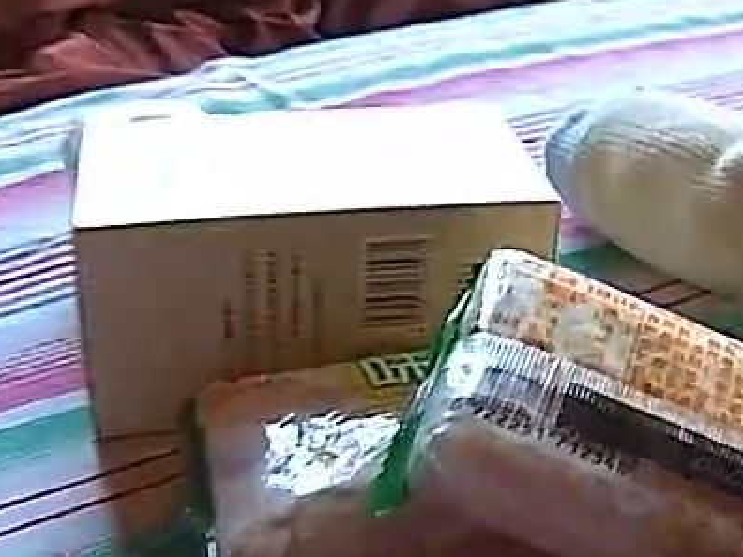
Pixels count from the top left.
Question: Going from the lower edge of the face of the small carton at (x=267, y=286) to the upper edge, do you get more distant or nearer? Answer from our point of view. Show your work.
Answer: Normal (right, down, forward): x=0.17, y=0.40, z=-0.90
Result: nearer

